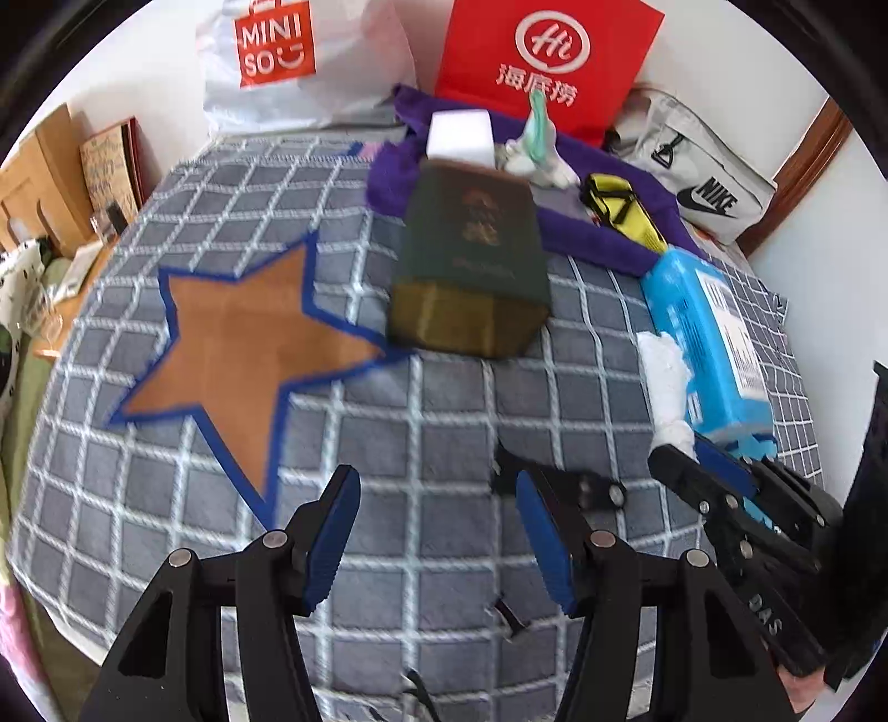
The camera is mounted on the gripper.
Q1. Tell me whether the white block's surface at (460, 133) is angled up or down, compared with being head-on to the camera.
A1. Up

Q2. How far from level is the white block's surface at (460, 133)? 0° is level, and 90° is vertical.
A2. 18°

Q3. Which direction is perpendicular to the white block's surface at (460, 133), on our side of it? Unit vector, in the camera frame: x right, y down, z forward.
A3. [-0.09, -0.38, -0.92]

